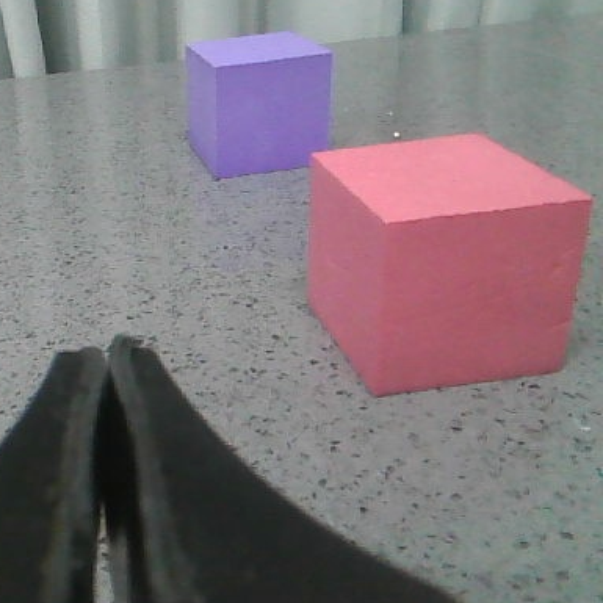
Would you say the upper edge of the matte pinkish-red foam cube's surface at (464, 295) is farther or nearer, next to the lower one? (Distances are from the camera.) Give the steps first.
Normal (right, down, forward): x=0.30, y=0.49, z=-0.82
Result: nearer

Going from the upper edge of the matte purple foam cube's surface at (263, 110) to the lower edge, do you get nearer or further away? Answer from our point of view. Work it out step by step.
Normal (right, down, forward): x=0.34, y=0.51, z=-0.79
Result: further away

